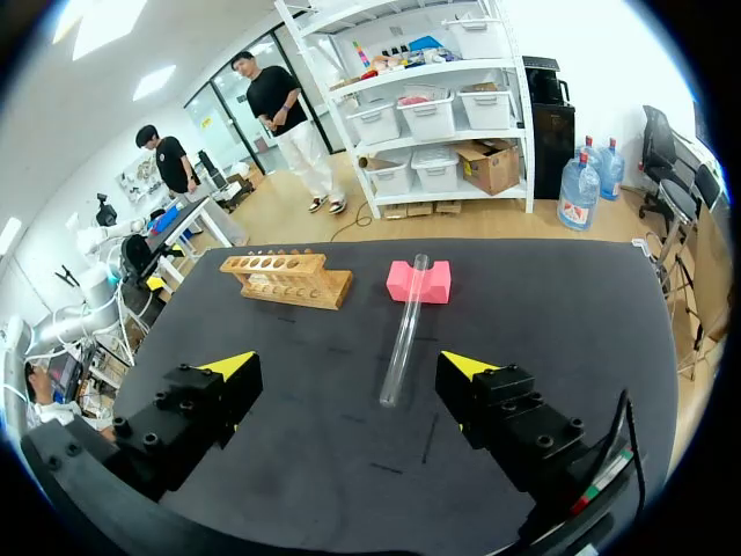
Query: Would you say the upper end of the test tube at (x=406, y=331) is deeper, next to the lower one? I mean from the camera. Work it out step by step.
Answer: Ends: upper (x=422, y=254); lower (x=387, y=407)
Axis, lower to upper (right, down, forward): [0.25, -0.87, 0.42]
Result: Yes
